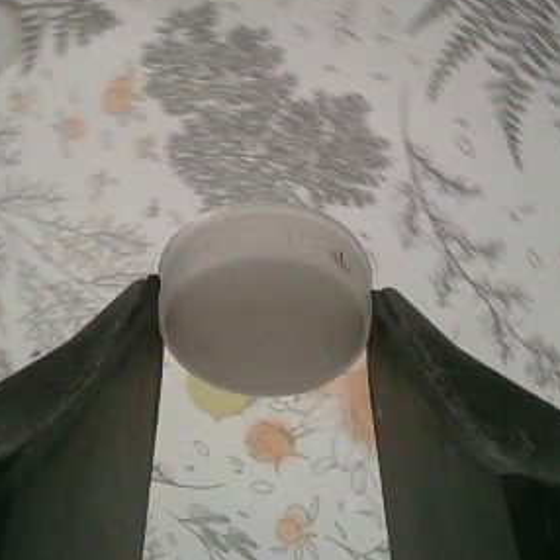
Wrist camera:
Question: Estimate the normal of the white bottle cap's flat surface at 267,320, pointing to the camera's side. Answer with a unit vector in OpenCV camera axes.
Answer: [-0.01, 0.65, -0.76]

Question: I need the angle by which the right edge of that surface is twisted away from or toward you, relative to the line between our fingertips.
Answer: 0 deg

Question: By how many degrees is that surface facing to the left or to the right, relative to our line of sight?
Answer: 1 deg to the left

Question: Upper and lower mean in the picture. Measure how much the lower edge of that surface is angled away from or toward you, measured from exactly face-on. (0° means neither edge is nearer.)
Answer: 44 deg away from me

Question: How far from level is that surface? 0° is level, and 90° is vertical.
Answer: 37 deg

